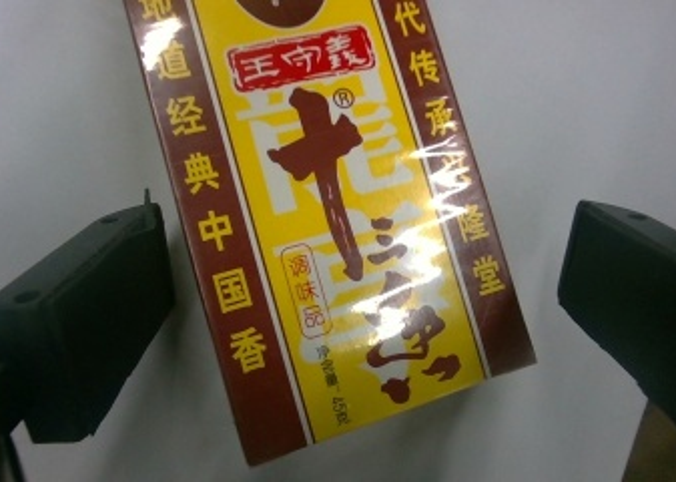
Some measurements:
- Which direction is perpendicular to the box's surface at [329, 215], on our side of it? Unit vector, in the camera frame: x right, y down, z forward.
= [0.17, -0.11, -0.98]
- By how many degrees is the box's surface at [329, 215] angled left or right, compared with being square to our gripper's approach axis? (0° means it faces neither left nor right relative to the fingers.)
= 11 degrees right
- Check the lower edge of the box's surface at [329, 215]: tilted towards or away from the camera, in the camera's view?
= towards the camera
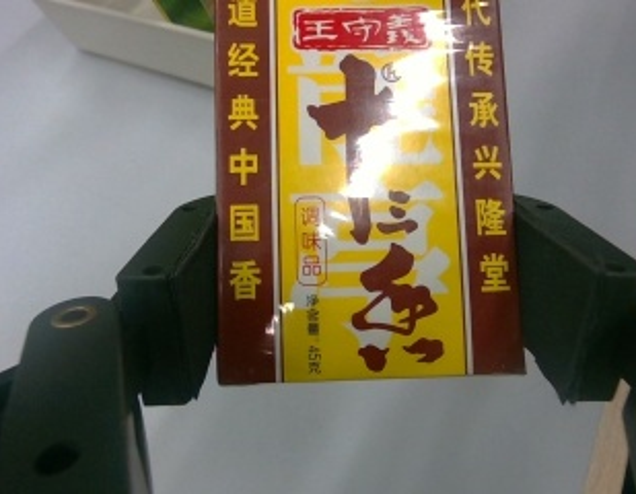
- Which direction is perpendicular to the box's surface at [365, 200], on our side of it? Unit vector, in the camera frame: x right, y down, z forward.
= [0.01, -0.11, -0.99]
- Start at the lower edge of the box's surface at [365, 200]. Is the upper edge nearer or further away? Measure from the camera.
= further away
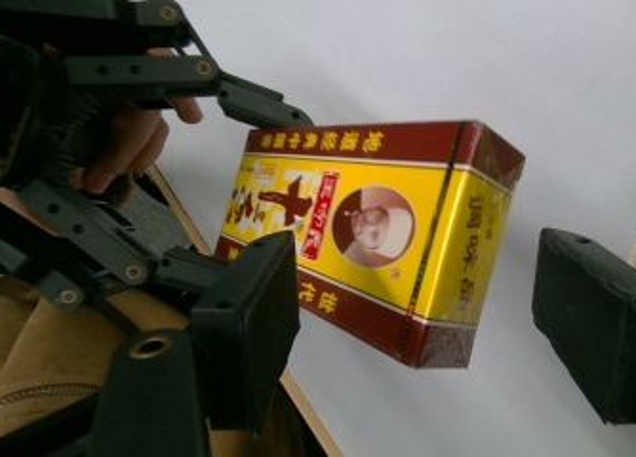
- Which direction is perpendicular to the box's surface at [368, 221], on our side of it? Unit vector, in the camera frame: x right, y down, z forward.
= [-0.78, -0.17, -0.61]
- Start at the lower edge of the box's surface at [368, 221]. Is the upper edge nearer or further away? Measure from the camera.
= further away
